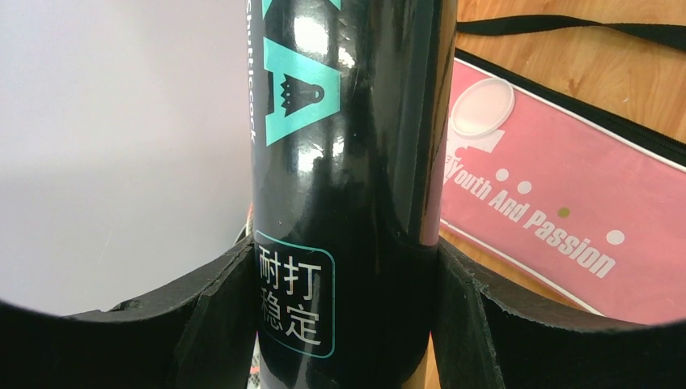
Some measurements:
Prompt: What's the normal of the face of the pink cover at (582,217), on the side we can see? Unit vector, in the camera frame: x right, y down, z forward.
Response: (-0.74, -0.35, -0.58)

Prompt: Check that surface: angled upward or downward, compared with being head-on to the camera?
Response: up

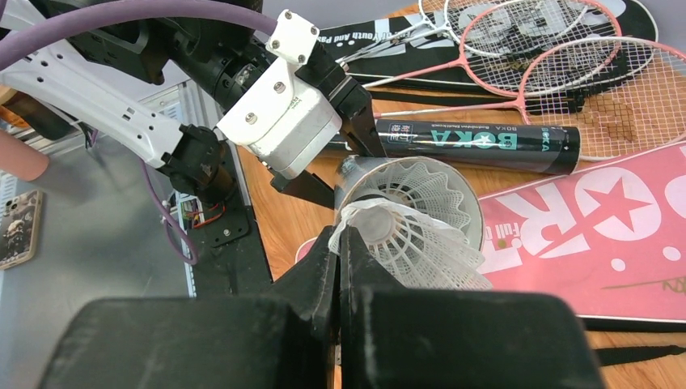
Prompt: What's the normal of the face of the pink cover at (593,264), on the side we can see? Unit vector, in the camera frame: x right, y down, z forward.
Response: (-0.16, -0.42, -0.89)

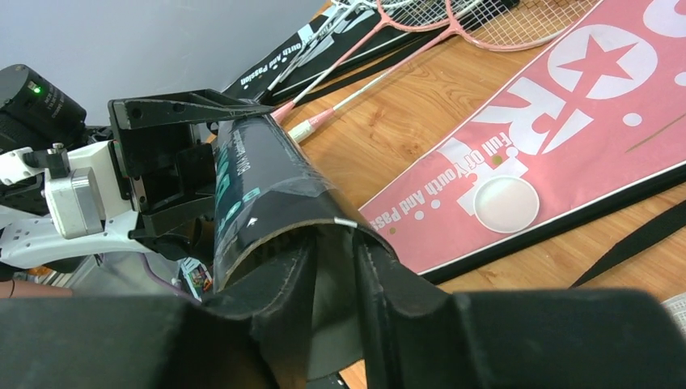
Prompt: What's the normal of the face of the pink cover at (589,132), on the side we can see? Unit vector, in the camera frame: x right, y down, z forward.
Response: (-0.45, -0.38, -0.81)

